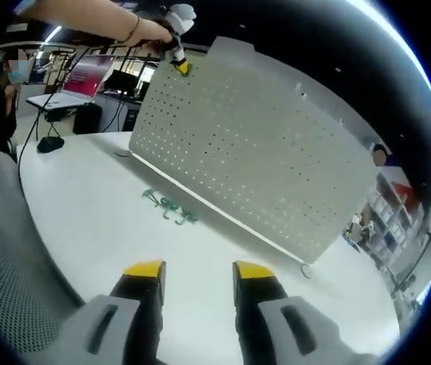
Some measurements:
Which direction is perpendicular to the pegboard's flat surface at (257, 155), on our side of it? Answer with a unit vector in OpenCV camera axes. (-0.30, 0.24, -0.92)
